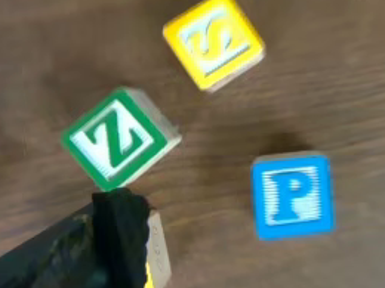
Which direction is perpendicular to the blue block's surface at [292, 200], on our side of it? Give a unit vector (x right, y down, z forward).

[-0.20, 0.04, -0.98]

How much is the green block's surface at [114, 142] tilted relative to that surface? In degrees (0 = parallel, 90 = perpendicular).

4 deg

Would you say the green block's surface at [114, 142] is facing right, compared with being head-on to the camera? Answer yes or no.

no

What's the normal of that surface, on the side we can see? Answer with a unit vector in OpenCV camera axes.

[-0.18, -0.02, -0.98]

